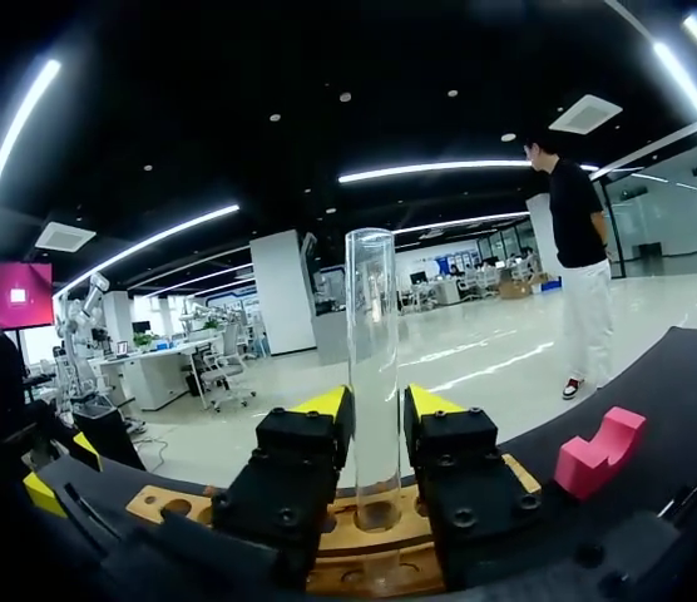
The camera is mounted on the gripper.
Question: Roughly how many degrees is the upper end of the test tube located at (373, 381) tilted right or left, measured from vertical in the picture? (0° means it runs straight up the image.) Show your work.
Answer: Ends: upper (372, 228); lower (377, 531)
Result: Left by 1°.

